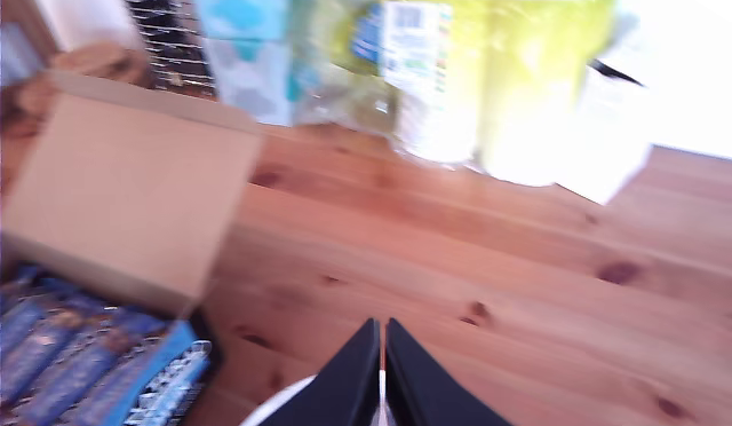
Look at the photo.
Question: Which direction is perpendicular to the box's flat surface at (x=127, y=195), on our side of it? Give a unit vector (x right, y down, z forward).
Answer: (-0.27, -0.31, -0.91)

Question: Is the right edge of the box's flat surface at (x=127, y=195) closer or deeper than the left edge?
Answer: Closer

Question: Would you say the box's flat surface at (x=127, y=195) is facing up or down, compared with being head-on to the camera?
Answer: Up

